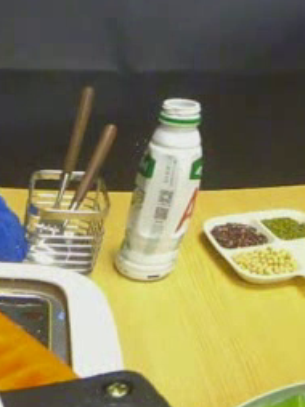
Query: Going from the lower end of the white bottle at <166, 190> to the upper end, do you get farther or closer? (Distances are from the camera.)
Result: closer
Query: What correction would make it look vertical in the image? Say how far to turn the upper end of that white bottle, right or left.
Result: turn it left by 12 degrees
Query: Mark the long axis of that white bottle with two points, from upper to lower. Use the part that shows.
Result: <180, 99> and <142, 281>
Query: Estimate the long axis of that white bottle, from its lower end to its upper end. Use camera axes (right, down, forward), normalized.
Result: (0.15, -0.94, -0.32)
